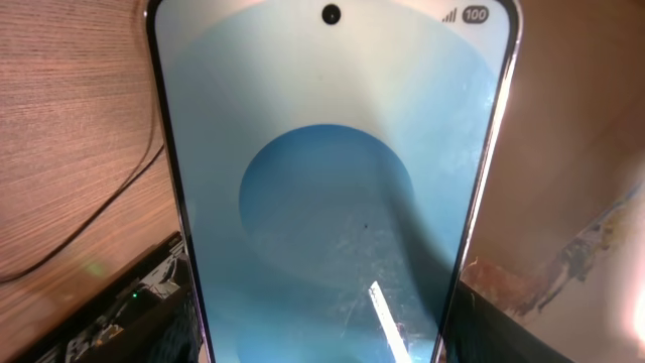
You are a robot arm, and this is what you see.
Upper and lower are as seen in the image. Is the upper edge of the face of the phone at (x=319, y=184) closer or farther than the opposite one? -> closer
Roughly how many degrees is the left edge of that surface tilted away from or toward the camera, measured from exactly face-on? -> 2 deg away from the camera
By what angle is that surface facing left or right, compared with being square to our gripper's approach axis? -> 2 deg left
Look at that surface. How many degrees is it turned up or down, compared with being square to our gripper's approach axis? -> 4 deg up
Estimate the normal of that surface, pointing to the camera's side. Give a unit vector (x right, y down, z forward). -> [-0.03, 0.38, -0.93]
